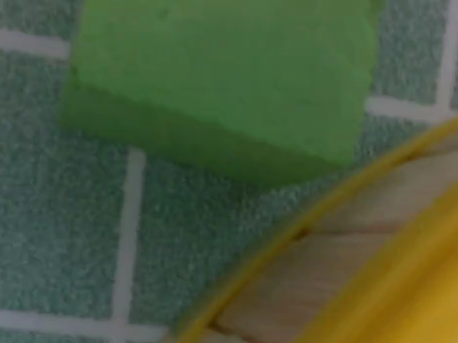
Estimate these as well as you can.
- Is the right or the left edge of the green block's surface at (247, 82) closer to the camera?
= Left.
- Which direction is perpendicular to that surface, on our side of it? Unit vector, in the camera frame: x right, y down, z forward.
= [0.17, 0.02, -0.99]
